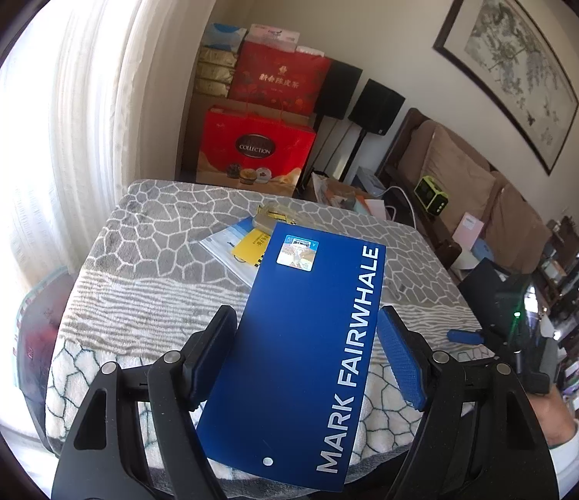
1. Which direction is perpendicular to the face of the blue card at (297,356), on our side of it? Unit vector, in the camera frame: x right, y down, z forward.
(0.02, -0.59, -0.81)
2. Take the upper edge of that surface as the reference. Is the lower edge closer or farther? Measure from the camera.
closer
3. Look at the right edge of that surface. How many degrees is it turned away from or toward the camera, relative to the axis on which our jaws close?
away by 3°
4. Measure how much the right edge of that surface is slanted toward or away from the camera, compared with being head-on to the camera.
away by 3°
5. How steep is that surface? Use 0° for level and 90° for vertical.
18°
